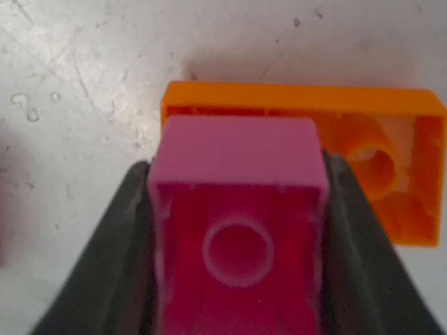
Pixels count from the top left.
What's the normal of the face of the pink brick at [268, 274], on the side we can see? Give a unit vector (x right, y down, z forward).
x=-0.01, y=0.47, z=-0.88

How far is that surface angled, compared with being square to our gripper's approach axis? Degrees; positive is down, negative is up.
-25

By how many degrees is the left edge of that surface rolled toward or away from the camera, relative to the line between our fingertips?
1 deg toward.

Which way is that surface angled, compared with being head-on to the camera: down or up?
Down.

